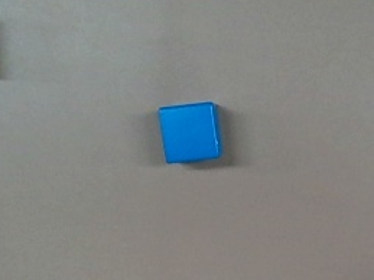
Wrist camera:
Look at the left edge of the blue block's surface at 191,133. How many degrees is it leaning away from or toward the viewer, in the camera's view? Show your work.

Normal (right, down, forward): x=-0.15, y=0.06, z=-0.99
Result: Away by 8°.

